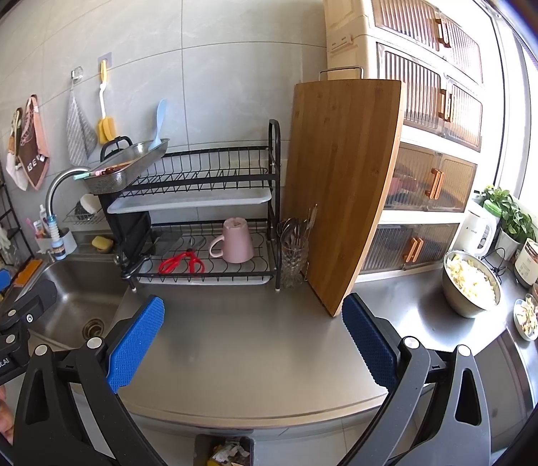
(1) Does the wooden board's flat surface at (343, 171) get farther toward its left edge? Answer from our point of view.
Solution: yes
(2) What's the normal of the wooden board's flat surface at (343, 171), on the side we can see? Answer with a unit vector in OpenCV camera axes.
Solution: [-0.93, 0.10, -0.35]
